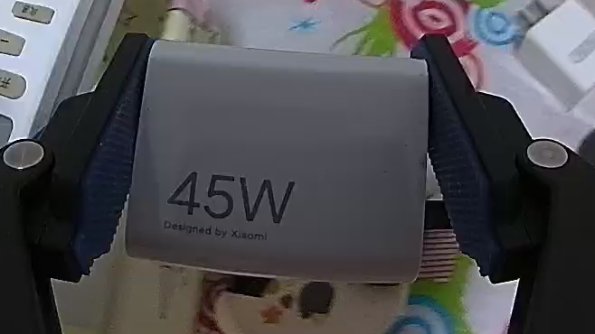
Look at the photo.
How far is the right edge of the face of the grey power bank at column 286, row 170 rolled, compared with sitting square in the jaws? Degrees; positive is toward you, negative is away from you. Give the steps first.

Normal (right, down, forward): (-0.07, -0.03, -1.00)
Line between the fingertips: (1.00, 0.00, 0.03)
Result: 6

